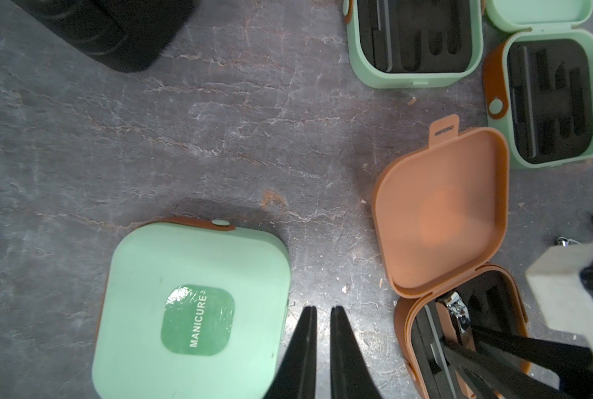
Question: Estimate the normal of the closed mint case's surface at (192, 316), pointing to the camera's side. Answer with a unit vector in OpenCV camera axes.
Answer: [0.06, 0.05, -1.00]

